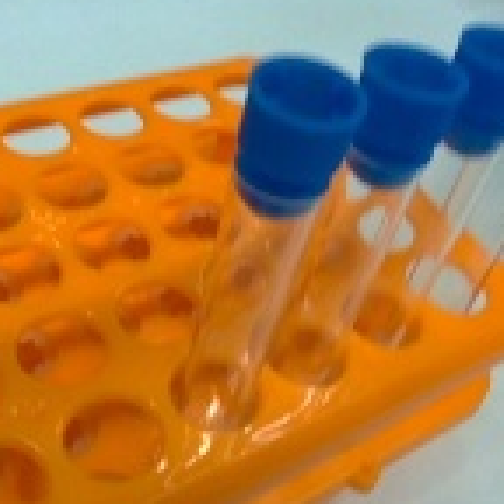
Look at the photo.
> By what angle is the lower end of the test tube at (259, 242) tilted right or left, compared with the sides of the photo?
17° left
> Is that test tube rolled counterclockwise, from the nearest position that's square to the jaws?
No
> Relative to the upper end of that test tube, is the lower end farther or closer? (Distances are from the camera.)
Farther
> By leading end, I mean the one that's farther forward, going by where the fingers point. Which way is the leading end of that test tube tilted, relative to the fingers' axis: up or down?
Down
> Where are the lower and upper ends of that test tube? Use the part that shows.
(203, 427) and (314, 60)
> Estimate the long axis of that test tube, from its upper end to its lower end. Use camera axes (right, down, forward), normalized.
[-0.20, 0.67, 0.71]
